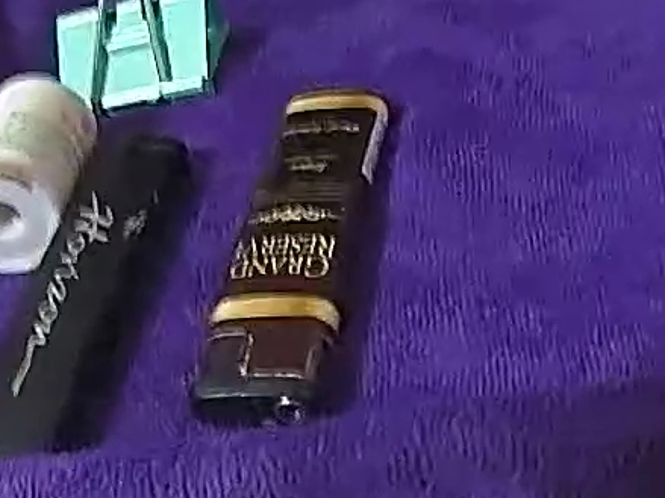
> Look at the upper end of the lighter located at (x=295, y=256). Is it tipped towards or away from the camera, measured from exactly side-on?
Away.
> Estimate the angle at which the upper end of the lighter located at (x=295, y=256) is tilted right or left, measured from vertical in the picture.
Right by 16°.
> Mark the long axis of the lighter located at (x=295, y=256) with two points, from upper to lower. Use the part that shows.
(x=351, y=85) and (x=250, y=430)
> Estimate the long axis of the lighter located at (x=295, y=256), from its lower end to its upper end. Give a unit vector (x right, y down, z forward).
x=0.19, y=-0.73, z=0.65
